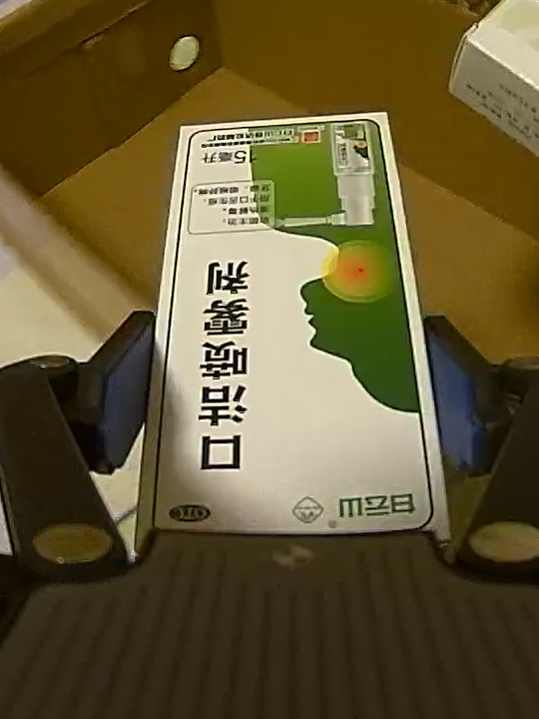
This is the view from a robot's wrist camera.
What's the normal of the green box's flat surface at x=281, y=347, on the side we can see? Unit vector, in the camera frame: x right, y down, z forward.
(-0.10, -0.47, -0.88)

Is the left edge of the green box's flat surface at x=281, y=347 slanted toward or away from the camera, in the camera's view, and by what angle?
5° away

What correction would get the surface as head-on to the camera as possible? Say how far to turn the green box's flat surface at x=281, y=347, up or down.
turn it 29° down

